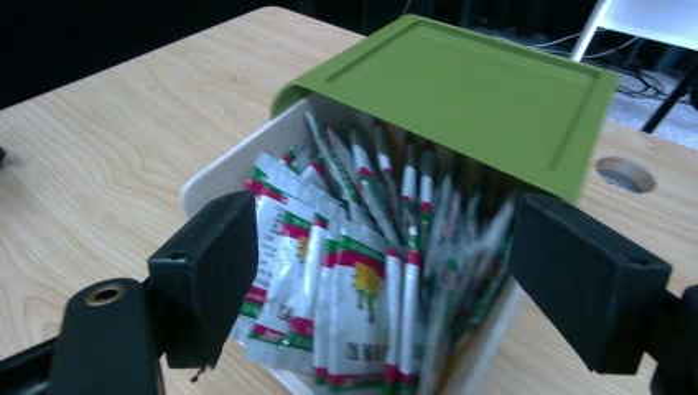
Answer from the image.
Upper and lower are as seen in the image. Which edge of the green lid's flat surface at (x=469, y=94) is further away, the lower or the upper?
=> Upper.
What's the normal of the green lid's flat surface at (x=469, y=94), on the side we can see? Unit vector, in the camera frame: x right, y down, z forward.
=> [0.03, -0.69, -0.73]
